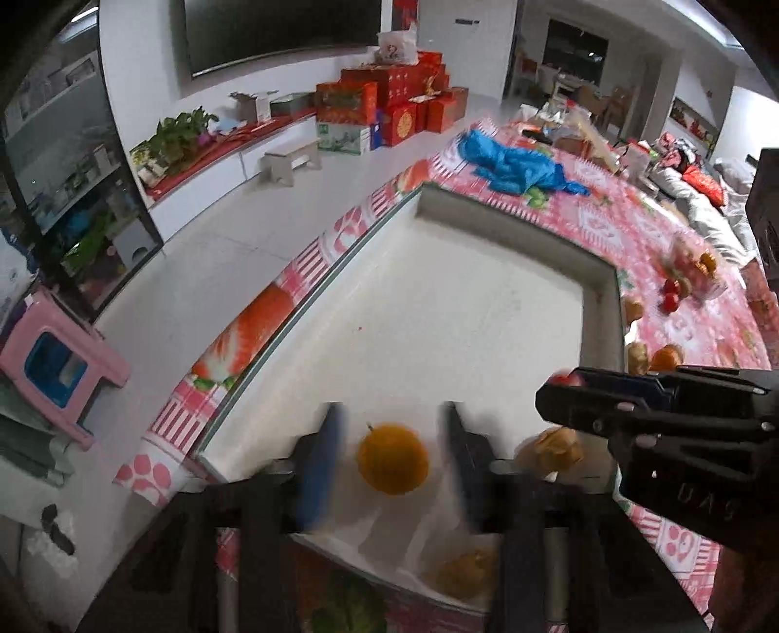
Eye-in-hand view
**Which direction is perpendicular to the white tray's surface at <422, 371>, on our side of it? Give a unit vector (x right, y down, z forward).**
x=0.04, y=-0.61, z=-0.80

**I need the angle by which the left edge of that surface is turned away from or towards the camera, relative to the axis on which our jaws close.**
Towards the camera by 2°

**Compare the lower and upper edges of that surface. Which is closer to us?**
The lower edge

